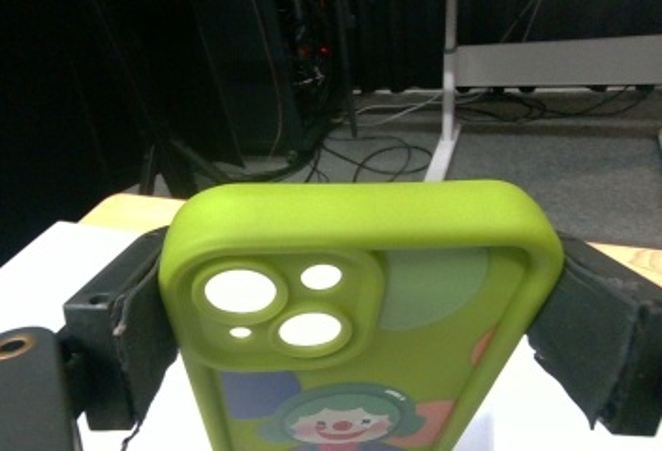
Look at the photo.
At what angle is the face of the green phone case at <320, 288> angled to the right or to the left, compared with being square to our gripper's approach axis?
Right by 4 degrees.
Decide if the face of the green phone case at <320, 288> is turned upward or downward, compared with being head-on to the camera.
Down.
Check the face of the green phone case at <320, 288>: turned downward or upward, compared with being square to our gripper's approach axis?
Down.
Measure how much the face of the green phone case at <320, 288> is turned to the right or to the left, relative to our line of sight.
Right by 8 degrees.
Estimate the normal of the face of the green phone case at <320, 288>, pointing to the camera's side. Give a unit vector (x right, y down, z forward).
[0.11, 0.61, -0.78]
